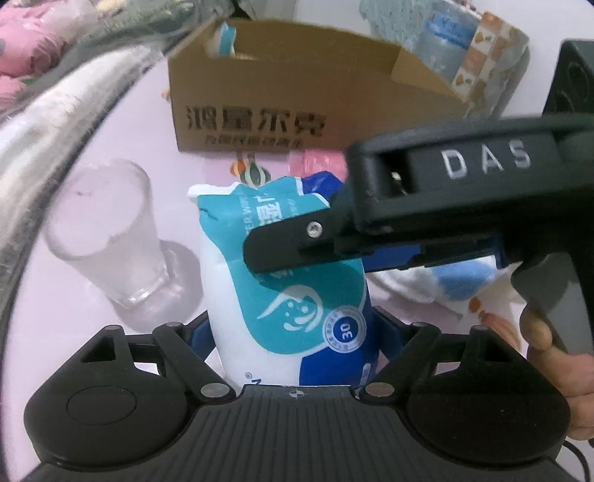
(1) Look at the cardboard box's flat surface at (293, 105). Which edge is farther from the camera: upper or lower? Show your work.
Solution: Normal (right, down, forward): (0.06, 0.83, -0.55)
Result: the lower edge
